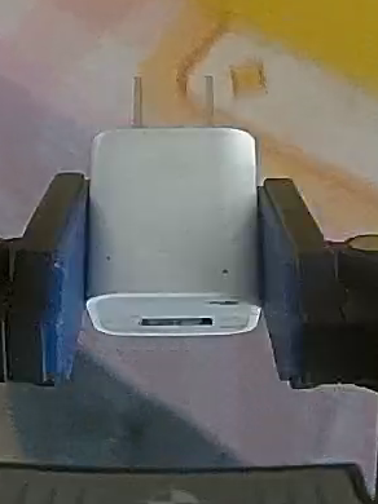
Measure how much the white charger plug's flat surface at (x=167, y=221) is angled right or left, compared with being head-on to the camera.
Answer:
Left by 2°
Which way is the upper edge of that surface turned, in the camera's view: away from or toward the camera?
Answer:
Away
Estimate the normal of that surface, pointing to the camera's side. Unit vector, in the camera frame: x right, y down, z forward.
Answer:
[-0.01, -0.40, -0.91]
